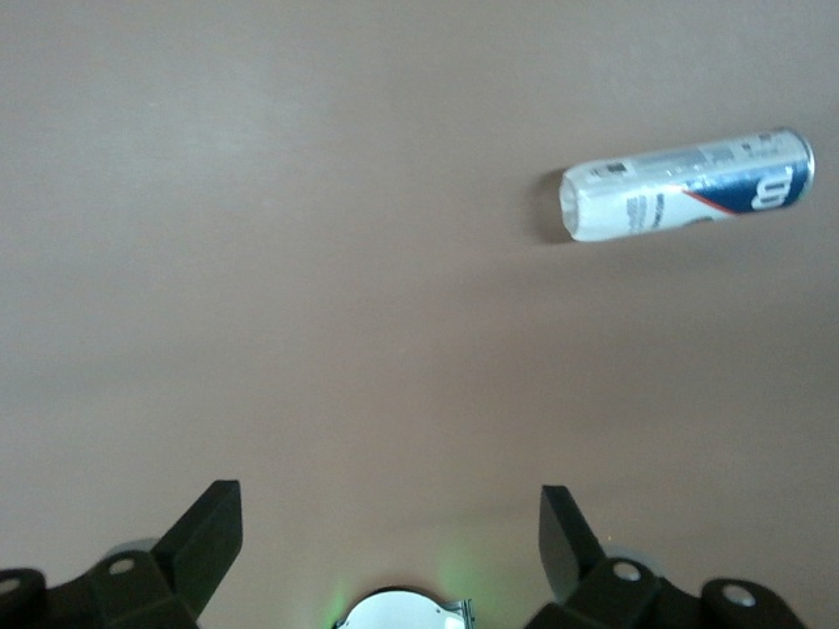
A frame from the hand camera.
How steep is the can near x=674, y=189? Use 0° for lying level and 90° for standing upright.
0 degrees
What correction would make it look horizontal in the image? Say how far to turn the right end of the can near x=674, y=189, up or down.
turn it down by 10 degrees
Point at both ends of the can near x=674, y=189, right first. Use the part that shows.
x=813, y=164 and x=560, y=208
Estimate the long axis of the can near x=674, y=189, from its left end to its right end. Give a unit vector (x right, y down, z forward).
(0.98, -0.17, -0.03)
